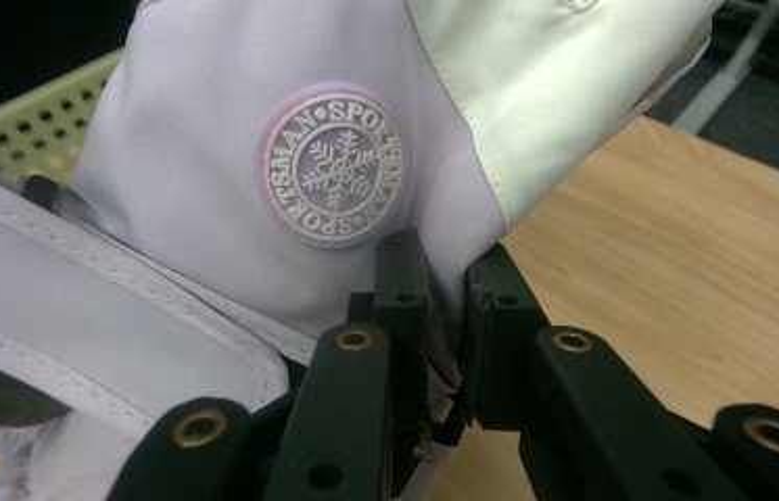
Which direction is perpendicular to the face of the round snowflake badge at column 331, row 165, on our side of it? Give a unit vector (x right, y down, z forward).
x=0.16, y=0.33, z=-0.93
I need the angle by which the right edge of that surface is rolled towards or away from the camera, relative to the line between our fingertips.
10 degrees away
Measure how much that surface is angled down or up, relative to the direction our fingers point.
2 degrees down
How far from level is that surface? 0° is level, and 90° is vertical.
56 degrees
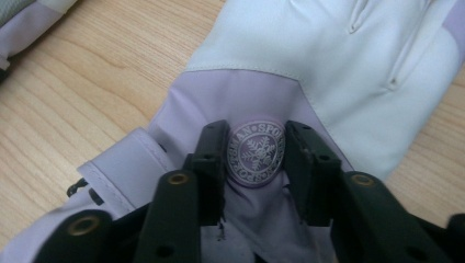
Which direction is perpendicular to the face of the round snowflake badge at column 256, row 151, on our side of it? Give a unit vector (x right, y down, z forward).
x=0.10, y=-0.15, z=-0.98
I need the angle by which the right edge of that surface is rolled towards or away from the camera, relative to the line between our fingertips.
5 degrees away
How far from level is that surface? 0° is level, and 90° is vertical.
11 degrees
